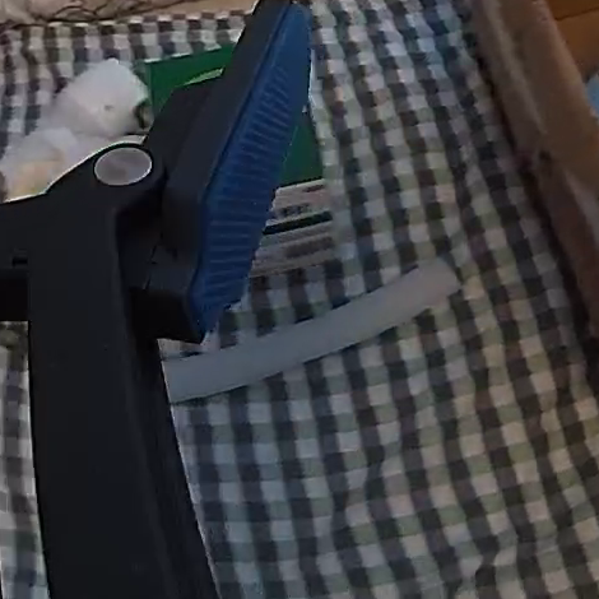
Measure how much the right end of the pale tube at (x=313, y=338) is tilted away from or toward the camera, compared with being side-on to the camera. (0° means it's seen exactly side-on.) 0 degrees.
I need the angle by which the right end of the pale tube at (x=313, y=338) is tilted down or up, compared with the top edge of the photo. 21 degrees up.
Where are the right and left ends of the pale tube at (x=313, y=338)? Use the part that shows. (x=456, y=275) and (x=167, y=389)
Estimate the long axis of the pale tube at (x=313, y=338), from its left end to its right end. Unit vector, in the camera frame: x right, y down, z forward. [0.92, -0.40, 0.01]
